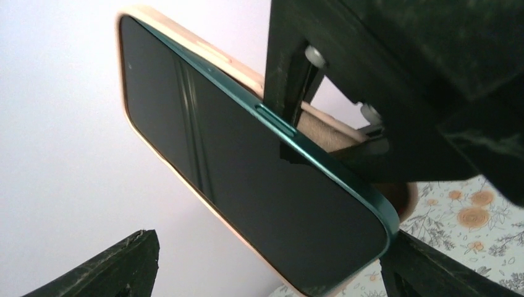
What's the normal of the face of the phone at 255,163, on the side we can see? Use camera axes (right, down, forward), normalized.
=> [-0.64, 0.43, -0.64]
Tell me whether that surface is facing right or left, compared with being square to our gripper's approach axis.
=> left
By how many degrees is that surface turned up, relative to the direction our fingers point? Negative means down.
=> -8
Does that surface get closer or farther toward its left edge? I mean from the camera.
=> farther
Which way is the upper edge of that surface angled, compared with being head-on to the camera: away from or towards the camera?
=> towards the camera
